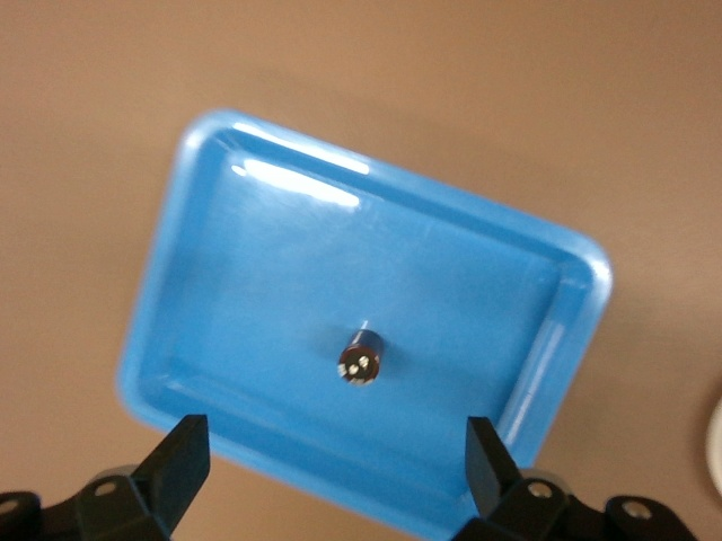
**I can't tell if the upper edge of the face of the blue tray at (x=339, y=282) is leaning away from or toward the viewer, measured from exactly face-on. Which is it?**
Toward.

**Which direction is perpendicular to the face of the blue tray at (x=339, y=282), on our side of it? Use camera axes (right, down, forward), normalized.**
(-0.11, 0.12, -0.99)

